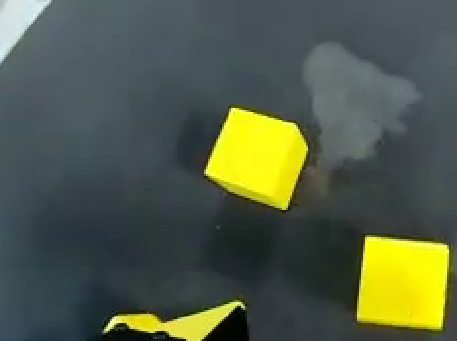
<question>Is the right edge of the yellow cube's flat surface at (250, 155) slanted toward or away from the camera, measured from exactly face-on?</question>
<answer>Toward the camera</answer>
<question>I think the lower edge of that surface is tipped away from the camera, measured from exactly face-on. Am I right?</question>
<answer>No</answer>
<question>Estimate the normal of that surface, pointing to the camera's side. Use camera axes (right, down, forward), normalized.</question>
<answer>(-0.34, -0.26, -0.90)</answer>
